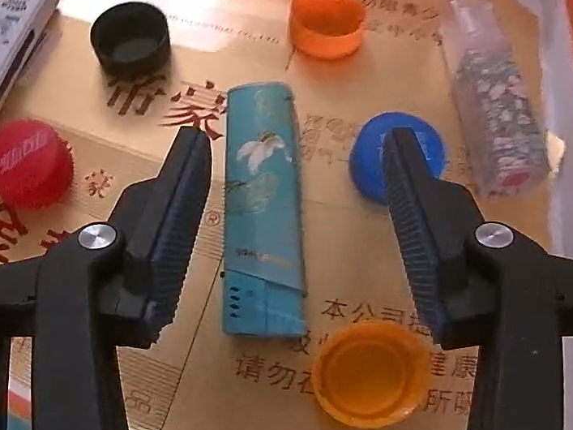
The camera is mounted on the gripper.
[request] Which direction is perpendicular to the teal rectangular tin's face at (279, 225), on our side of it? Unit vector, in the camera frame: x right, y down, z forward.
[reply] (0.05, -0.37, -0.93)
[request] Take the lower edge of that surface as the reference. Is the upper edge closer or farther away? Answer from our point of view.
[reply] Farther away
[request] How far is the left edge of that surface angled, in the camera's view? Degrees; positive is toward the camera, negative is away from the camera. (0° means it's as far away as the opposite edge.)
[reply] 2
